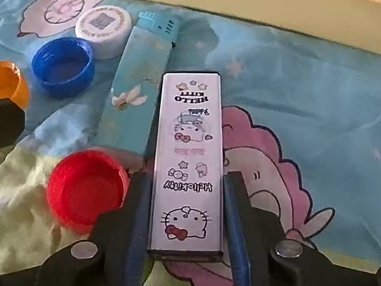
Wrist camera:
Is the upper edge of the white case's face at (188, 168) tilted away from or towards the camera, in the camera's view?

away from the camera

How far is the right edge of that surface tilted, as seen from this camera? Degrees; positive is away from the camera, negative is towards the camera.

-4

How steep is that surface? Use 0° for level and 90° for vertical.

4 degrees

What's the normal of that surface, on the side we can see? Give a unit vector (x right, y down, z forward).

x=-0.05, y=-0.54, z=-0.84

